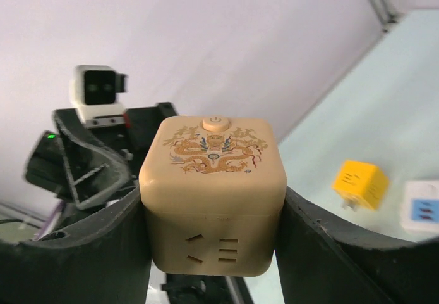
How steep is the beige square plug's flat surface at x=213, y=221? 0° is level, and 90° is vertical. 80°
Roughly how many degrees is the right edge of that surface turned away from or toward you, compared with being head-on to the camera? toward me by 3°
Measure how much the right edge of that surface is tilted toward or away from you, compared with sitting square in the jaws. toward me by 2°
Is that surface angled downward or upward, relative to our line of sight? downward
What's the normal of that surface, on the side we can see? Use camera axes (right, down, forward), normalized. [-0.02, 0.49, -0.87]
